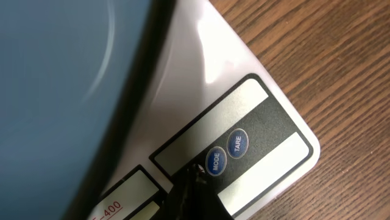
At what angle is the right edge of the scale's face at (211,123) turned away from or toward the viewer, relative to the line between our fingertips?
Away by 2°

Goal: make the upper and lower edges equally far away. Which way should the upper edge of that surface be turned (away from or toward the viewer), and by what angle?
Turn it away from the viewer by 11°

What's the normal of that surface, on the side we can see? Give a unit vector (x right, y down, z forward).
[0.03, 0.12, -0.99]

